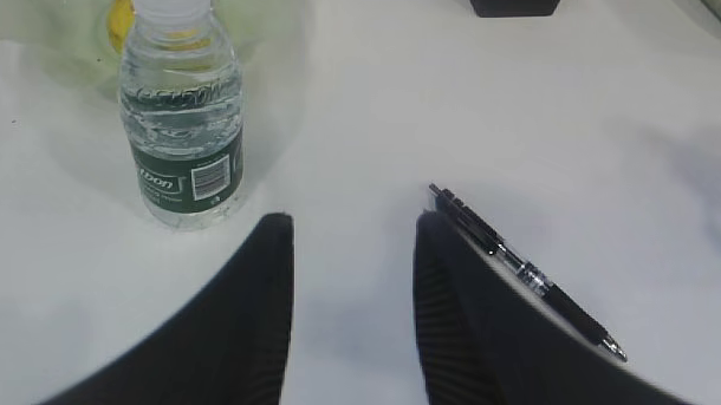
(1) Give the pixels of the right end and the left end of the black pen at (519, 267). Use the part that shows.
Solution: (626, 361) and (428, 187)
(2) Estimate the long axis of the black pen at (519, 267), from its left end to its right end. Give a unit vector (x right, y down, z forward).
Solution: x=0.71, y=0.66, z=-0.25
